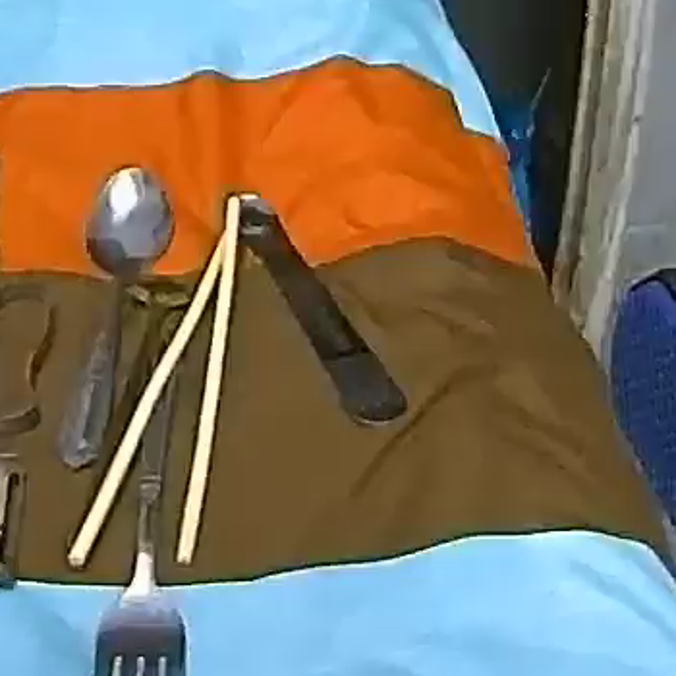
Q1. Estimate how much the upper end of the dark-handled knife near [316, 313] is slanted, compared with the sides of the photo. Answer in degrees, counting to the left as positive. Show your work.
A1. Ends: upper [239, 198]; lower [392, 428]
Result: 34

